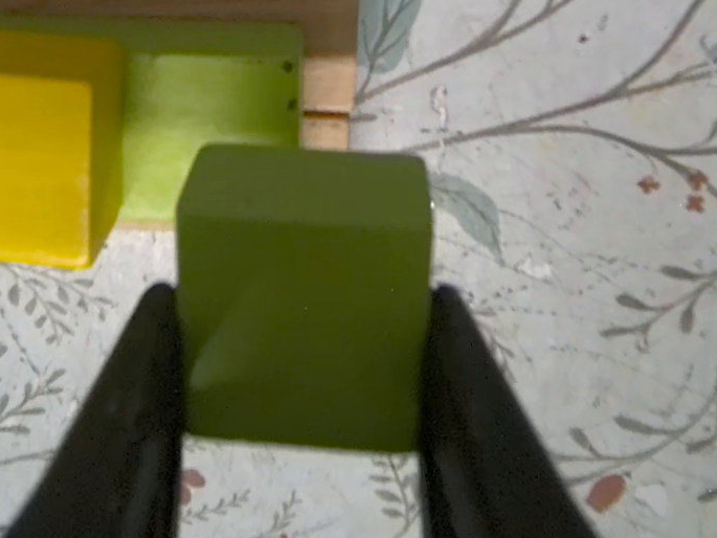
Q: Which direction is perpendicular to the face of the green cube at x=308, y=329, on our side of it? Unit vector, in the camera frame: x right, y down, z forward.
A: (-0.04, 0.59, -0.80)
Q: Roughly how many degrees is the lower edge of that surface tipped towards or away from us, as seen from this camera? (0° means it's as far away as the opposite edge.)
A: 40 degrees away.
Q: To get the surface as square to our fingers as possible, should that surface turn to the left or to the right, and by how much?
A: Turn it 7 degrees right.
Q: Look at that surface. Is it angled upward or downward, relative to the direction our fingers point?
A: Up.
